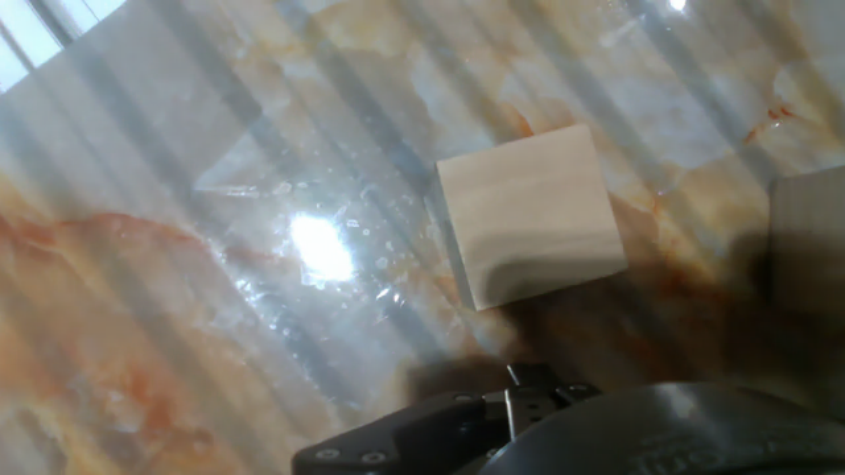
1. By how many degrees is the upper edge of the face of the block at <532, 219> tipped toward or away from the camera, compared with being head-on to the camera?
away from the camera by 4 degrees
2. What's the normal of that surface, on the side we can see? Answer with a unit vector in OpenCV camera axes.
(0.04, -0.05, -1.00)
